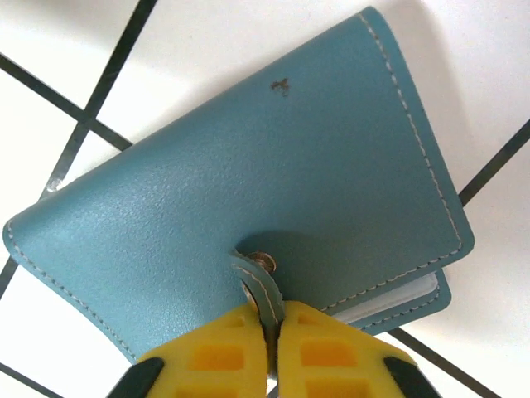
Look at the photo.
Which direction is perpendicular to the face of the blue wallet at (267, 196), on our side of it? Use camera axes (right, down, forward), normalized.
[-0.02, 0.33, -0.94]
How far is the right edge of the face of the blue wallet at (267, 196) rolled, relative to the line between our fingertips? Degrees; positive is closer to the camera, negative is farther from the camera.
1
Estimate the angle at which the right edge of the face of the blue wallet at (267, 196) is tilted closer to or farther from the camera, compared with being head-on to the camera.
closer by 1°
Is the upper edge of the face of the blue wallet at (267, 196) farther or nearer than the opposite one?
nearer
